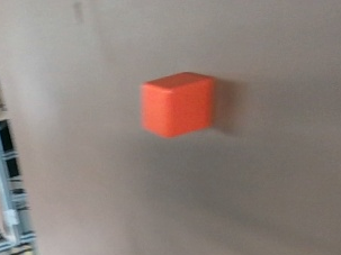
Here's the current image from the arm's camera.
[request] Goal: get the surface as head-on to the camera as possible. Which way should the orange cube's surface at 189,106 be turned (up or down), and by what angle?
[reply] Turn it up by 13°
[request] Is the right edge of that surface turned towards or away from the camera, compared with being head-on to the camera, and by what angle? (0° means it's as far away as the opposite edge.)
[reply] Away by 31°
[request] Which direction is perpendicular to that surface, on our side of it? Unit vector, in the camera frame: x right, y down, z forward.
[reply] x=0.48, y=0.22, z=-0.85
